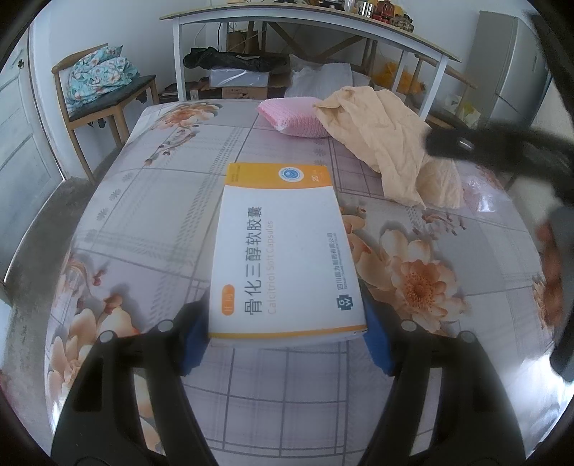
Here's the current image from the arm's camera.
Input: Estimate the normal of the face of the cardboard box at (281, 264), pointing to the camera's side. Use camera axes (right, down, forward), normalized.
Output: (0.06, -0.57, -0.82)
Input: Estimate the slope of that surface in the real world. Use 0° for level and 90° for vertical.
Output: 4 degrees
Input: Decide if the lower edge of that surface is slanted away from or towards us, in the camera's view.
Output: towards
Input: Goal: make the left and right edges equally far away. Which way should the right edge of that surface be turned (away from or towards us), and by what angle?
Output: turn it 3 degrees towards us
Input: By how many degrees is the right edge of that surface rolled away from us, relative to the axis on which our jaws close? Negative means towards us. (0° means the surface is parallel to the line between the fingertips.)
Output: 3
